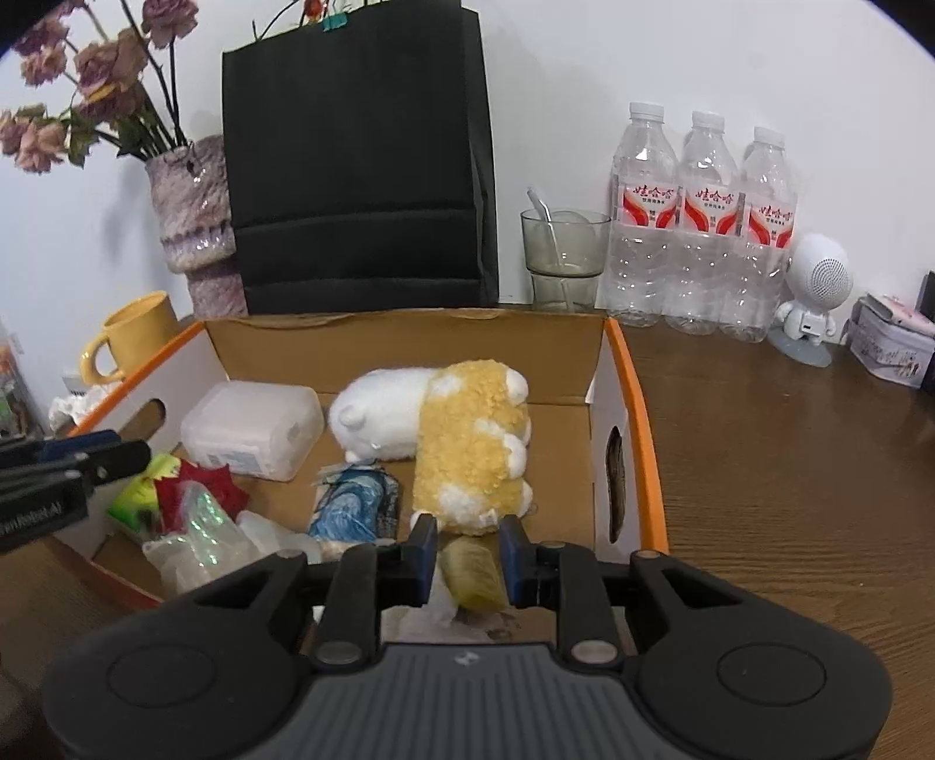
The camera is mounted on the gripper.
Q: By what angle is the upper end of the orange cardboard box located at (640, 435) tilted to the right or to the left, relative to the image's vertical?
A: Left by 10°.
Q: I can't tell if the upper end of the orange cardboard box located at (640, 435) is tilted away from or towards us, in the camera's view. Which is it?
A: Away.
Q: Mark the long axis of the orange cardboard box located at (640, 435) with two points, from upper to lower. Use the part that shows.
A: (614, 317) and (657, 554)
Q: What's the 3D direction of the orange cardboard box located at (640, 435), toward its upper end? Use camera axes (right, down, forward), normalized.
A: [0.19, -0.54, 0.82]
